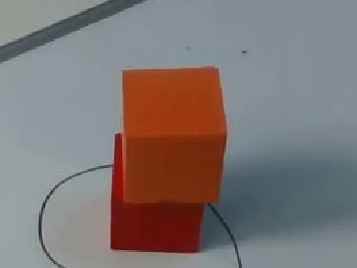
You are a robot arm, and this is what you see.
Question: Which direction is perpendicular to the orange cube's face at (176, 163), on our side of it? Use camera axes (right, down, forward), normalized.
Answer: [0.05, 0.70, -0.71]

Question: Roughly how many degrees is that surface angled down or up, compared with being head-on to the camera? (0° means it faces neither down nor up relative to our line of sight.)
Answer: 46 deg down

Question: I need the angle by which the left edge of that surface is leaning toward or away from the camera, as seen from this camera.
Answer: 4 deg toward

